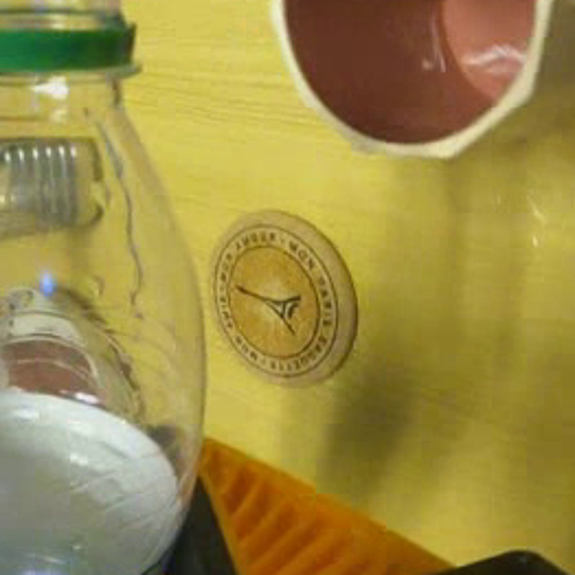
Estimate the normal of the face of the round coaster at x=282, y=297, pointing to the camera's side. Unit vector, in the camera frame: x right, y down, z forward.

(-0.70, 0.22, -0.68)

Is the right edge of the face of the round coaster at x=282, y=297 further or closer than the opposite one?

Closer.

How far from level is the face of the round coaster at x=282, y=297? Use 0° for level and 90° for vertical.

0 degrees.

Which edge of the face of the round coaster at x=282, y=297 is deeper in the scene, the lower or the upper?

The lower edge.

